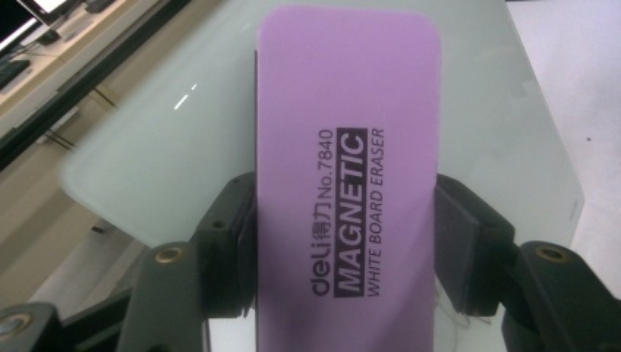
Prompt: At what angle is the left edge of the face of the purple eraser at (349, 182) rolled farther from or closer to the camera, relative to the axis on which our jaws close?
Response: 6 deg closer

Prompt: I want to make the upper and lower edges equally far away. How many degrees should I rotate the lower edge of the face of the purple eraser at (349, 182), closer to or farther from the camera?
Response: turn it 4 deg closer to the camera

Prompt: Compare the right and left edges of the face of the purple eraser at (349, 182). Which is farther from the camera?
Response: right

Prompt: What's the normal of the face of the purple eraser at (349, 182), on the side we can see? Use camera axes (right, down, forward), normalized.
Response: [0.10, 0.05, -0.99]

